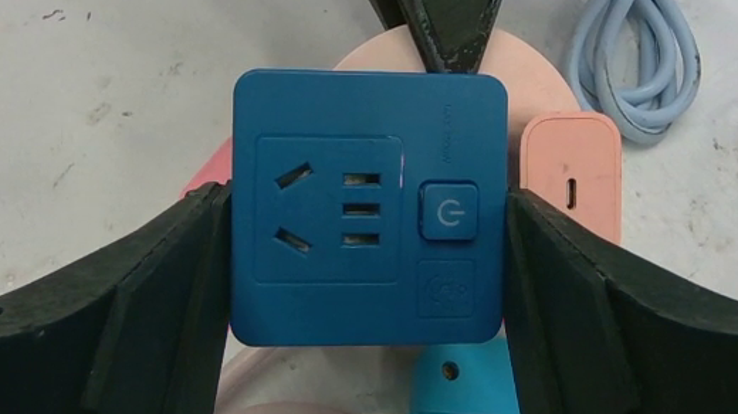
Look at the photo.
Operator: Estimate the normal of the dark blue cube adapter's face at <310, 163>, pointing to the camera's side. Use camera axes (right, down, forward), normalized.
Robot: [0.08, 0.06, -0.99]
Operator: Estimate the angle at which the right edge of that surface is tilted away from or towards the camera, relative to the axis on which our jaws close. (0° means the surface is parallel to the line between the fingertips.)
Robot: away by 5°
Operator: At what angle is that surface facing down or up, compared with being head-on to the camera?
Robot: 0°
